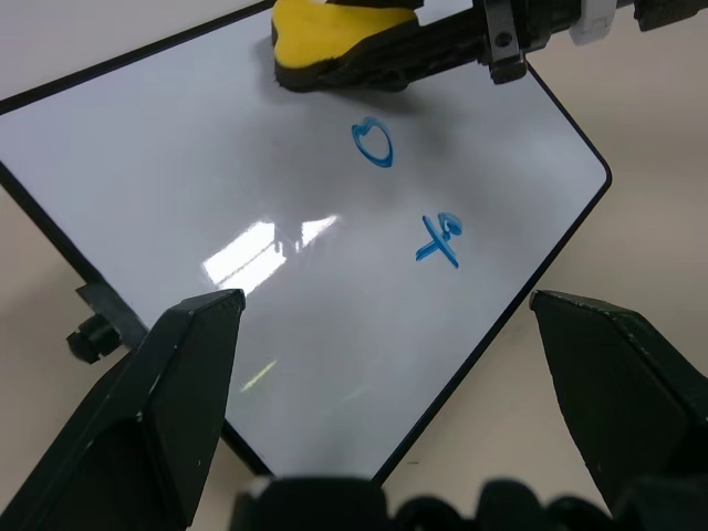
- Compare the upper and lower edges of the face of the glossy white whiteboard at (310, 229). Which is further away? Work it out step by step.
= Normal (right, down, forward): [0.45, -0.26, -0.85]
Result: upper
